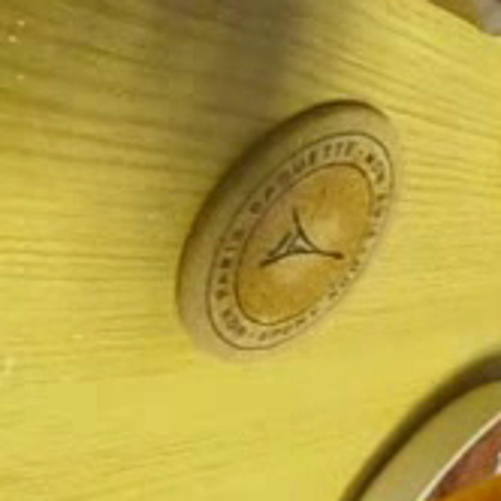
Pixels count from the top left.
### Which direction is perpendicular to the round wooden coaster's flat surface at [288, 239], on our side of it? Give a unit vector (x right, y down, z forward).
x=0.71, y=0.40, z=-0.59

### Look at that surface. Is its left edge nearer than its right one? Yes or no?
Yes.

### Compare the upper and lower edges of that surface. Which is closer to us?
The upper edge.

